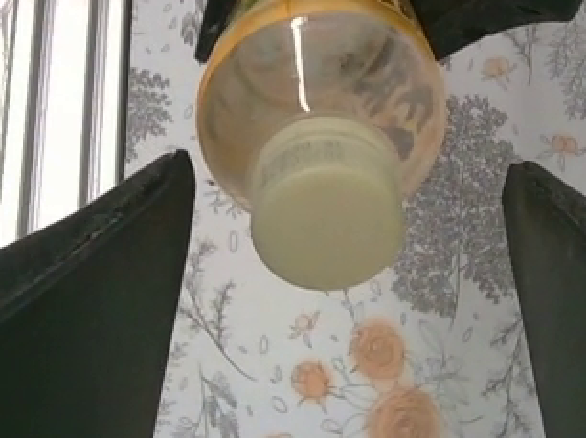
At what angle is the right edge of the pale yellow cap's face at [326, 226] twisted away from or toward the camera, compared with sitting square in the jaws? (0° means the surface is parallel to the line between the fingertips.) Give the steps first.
Normal (right, down, forward): [-0.02, 0.59, -0.81]
Line between the fingertips: [1.00, 0.01, -0.08]
Result: 3 degrees away
